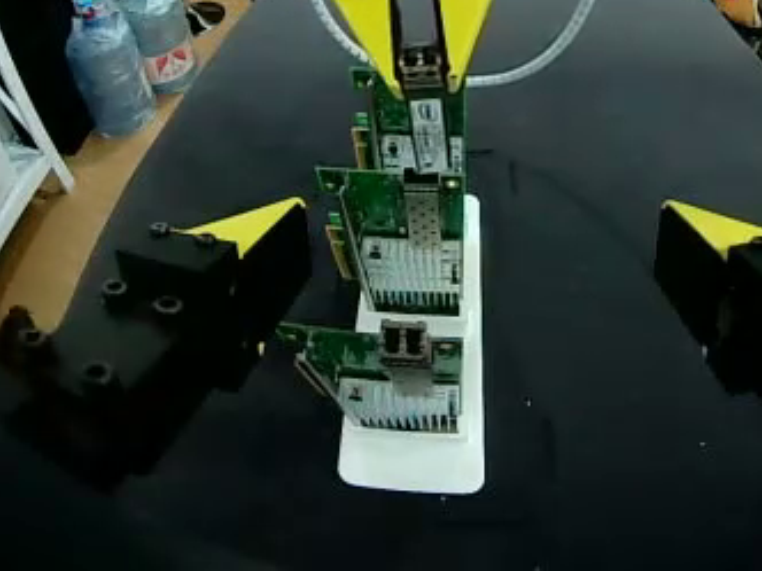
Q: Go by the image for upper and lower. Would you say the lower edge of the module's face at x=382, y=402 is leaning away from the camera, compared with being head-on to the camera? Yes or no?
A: Yes.
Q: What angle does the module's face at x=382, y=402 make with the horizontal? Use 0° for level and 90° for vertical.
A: 86°.
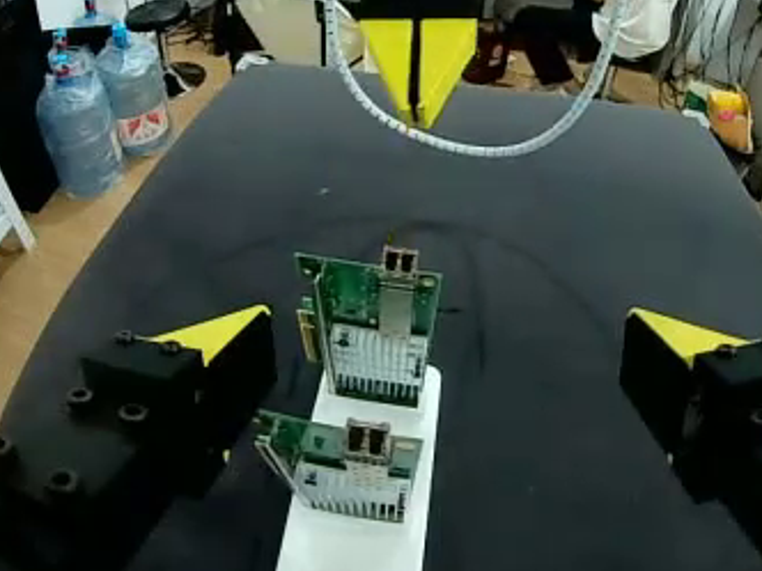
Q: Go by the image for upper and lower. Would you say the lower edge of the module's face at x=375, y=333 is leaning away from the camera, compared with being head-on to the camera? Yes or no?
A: Yes.
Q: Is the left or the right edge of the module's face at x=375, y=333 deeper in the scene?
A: The left edge.
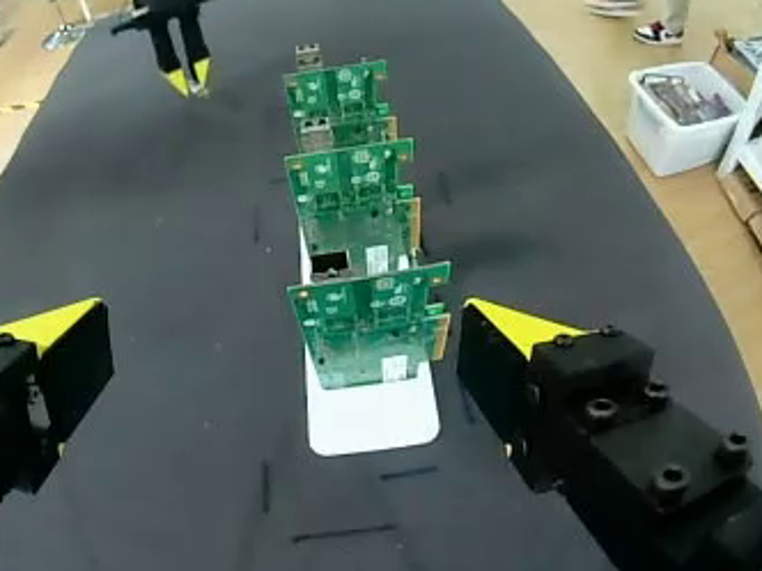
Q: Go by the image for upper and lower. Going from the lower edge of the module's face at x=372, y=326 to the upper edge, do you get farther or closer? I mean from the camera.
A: Closer.
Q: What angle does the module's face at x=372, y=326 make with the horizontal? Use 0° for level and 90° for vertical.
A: 90°.
